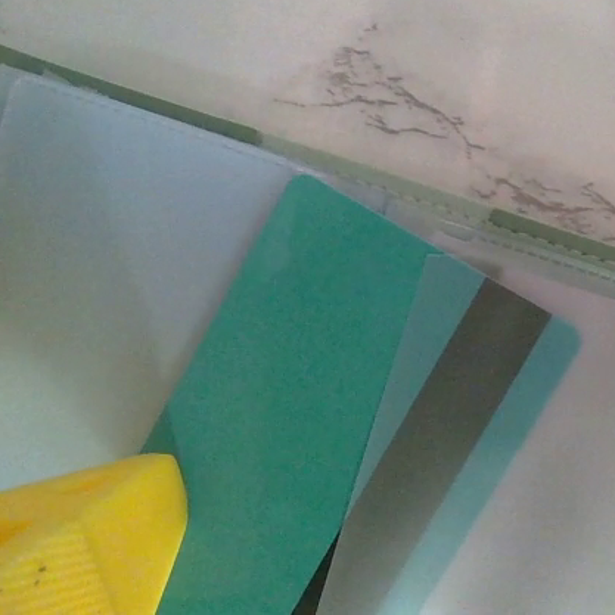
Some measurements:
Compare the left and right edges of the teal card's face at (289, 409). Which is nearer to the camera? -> right
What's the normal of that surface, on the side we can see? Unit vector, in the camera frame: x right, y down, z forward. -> x=-0.28, y=0.07, z=-0.96
